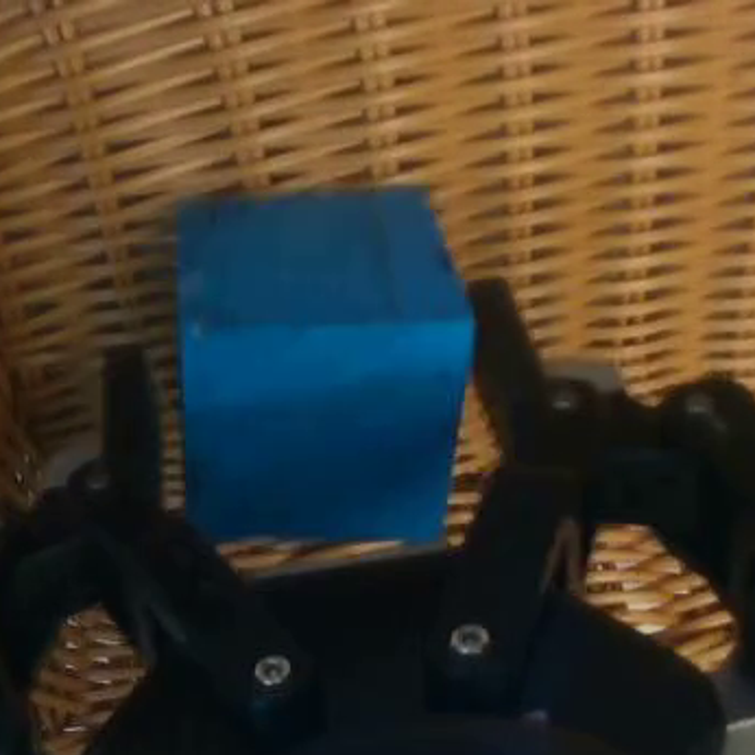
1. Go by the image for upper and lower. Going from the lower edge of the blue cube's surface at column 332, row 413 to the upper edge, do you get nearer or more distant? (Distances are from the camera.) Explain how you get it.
Normal (right, down, forward): [0.08, 0.55, -0.83]
Result: nearer
